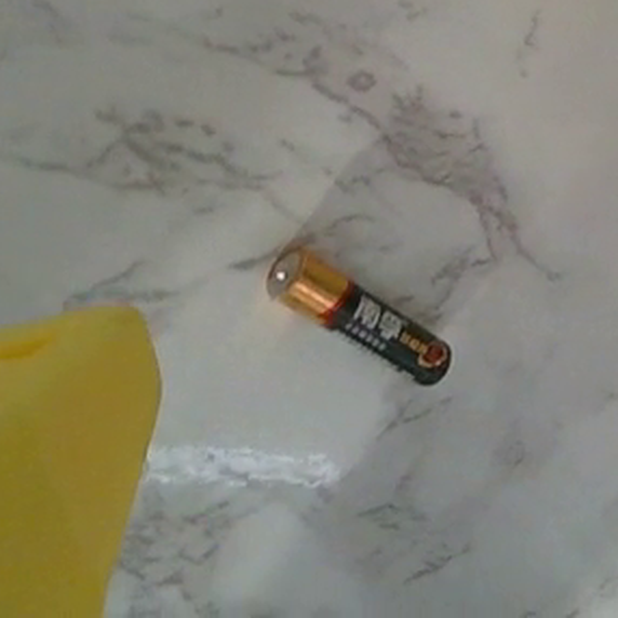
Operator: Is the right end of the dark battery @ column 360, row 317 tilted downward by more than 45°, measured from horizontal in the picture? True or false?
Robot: false
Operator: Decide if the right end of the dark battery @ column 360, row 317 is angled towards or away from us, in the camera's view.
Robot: away
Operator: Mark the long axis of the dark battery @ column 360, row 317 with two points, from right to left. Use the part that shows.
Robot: column 448, row 370 and column 272, row 263
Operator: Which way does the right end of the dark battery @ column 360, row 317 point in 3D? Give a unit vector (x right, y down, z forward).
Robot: [0.75, 0.45, 0.48]
